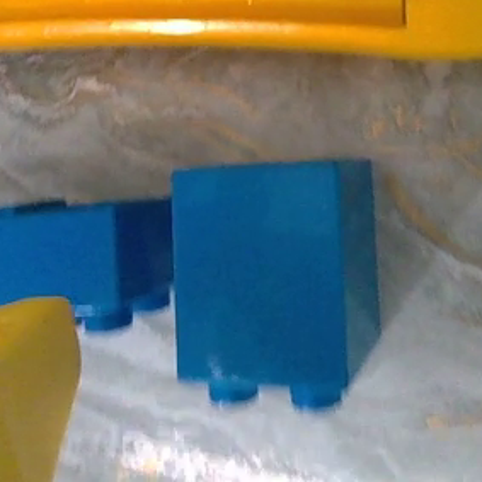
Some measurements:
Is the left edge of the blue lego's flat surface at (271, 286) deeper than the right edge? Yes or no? yes
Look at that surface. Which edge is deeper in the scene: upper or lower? the lower edge
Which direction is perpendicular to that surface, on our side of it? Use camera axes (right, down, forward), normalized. [-0.36, 0.14, -0.92]
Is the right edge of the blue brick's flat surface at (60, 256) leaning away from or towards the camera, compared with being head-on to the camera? towards the camera
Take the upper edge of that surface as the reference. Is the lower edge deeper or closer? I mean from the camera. deeper
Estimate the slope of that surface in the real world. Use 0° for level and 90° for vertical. 1 deg
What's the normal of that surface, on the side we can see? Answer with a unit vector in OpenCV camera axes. [-0.38, 0.14, -0.91]
